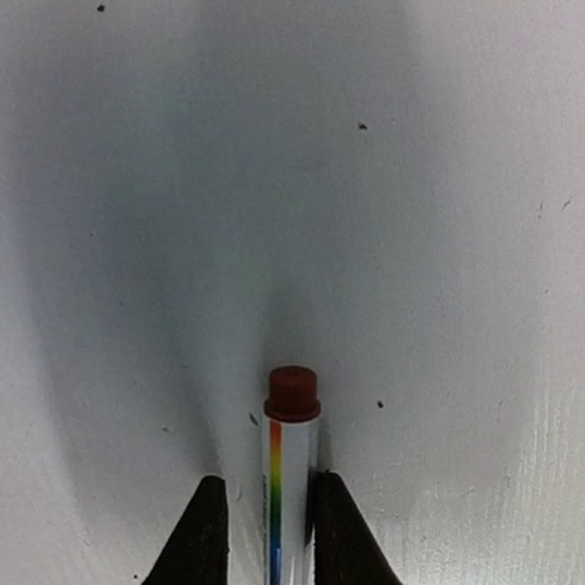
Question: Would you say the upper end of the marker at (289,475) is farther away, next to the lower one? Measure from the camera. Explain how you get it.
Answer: Ends: upper (289,366); lower (287,584)
Axis, lower to upper (right, down, forward): (0.00, -0.97, -0.24)
Result: no

